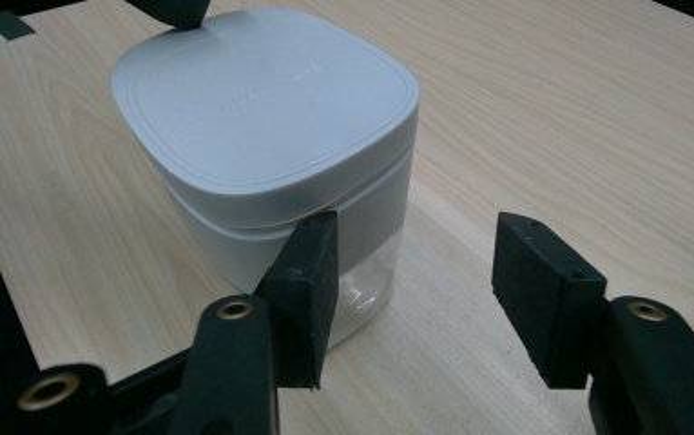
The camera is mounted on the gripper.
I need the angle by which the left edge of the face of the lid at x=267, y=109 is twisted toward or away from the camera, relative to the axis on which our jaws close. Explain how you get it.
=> Normal (right, down, forward): [-0.03, -0.59, -0.80]
Line between the fingertips: [1.00, 0.01, -0.09]
Result: 2 degrees toward the camera
